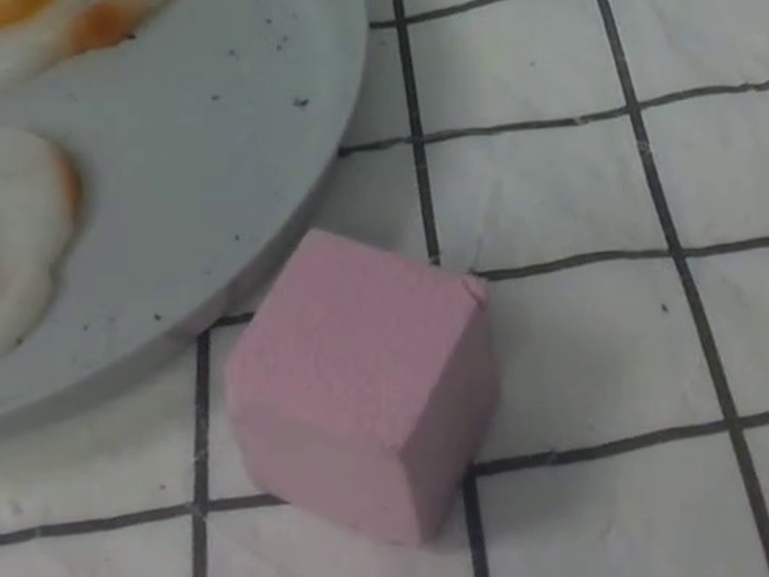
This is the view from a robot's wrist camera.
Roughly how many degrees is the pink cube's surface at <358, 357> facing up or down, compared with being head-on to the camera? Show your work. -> Normal (right, down, forward): (-0.17, -0.55, -0.82)
Result: Up by 31 deg
